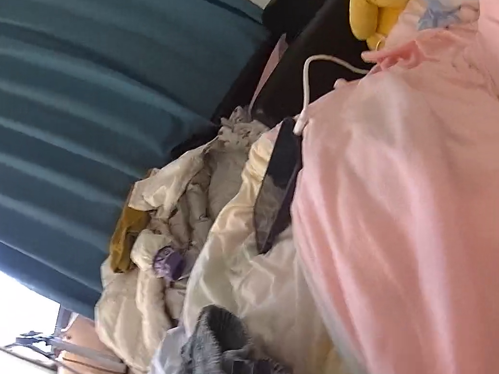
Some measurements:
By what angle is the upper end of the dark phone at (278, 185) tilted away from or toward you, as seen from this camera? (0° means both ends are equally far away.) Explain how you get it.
Ends: upper (293, 118); lower (261, 253)
Axis, lower to upper (right, down, forward): (0.15, -0.87, -0.48)
Result: Toward by 29°.
